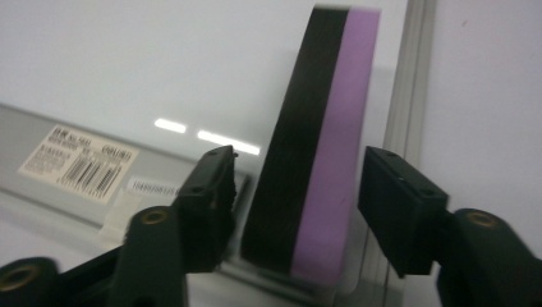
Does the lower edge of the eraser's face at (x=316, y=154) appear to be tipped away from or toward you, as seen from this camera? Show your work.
Normal (right, down, forward): x=-0.11, y=-0.41, z=-0.91
Result: toward
